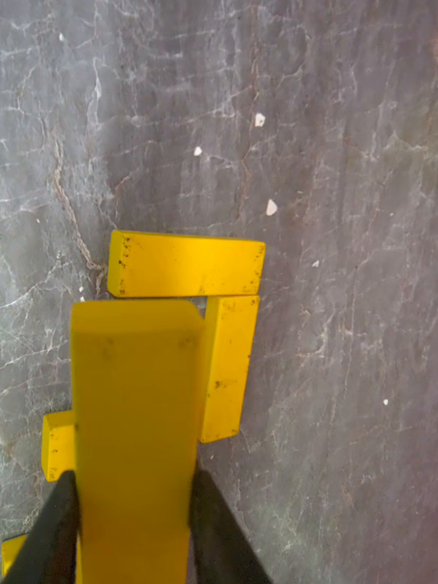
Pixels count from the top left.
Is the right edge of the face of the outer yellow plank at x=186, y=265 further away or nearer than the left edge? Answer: further away
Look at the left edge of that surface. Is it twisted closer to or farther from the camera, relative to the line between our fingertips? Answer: closer
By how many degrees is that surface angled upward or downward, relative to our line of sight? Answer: 14° down
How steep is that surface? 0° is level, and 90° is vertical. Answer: 2°
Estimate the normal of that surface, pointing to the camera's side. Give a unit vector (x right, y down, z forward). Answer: (0.64, 0.26, -0.72)
